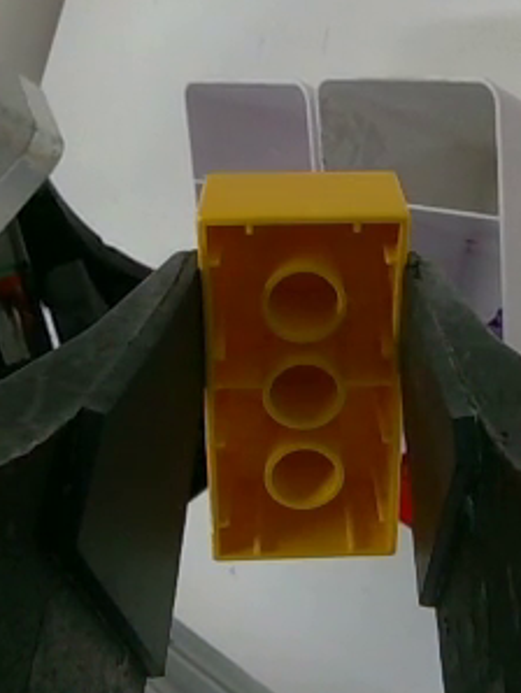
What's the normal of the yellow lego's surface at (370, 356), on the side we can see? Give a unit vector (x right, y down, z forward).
(-0.02, 0.49, -0.87)

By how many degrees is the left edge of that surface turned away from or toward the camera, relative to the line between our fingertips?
toward by 4 deg

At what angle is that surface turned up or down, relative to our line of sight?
down by 30 deg

